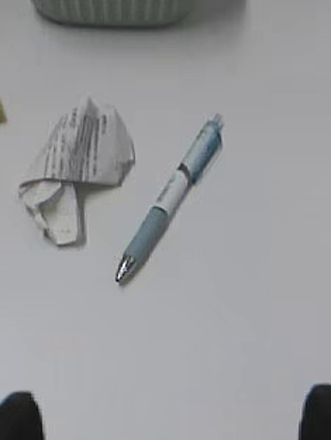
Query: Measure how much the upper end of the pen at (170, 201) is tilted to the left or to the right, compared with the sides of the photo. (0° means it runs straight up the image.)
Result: right by 33 degrees
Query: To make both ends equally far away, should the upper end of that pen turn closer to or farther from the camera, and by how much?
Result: turn it closer to the camera by 37 degrees
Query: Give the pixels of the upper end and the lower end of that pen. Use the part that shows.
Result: (223, 118) and (118, 282)
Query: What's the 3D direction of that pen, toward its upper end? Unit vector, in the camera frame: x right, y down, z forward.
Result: [0.44, -0.69, 0.58]
